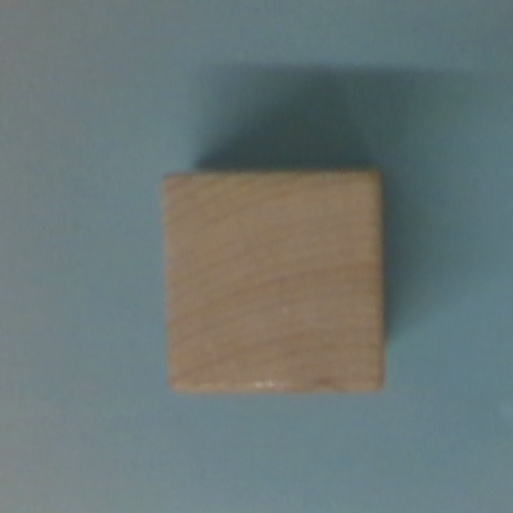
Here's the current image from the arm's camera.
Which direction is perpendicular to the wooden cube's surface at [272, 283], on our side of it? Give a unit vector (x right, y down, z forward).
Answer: [-0.10, 0.11, -0.99]
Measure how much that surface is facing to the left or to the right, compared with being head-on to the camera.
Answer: 5 degrees left
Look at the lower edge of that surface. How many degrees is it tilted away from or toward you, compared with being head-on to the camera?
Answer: 7 degrees away
